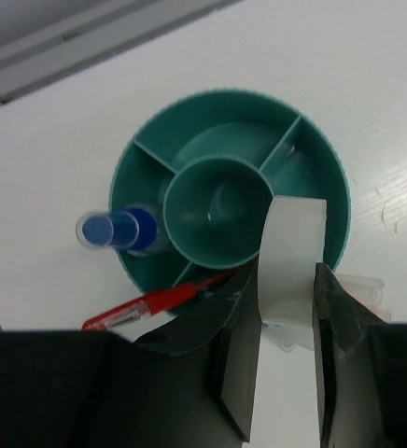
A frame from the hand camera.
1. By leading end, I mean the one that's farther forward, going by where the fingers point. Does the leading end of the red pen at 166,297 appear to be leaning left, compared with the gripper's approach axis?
no
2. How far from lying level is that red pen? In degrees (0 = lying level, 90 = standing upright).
45 deg
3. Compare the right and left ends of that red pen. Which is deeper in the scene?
right
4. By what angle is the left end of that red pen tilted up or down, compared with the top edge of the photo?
down by 21 deg
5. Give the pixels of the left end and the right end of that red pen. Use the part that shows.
82,330 and 239,269
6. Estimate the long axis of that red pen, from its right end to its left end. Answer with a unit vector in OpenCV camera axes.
[-0.84, 0.23, -0.49]
